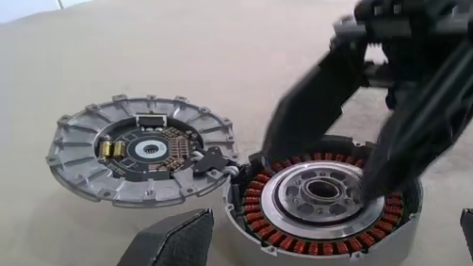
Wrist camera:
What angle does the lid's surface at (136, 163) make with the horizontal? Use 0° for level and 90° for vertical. 14°
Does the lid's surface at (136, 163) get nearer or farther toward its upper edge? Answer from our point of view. farther
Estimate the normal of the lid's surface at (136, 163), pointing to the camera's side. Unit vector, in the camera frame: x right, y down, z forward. x=0.09, y=-0.77, z=-0.63
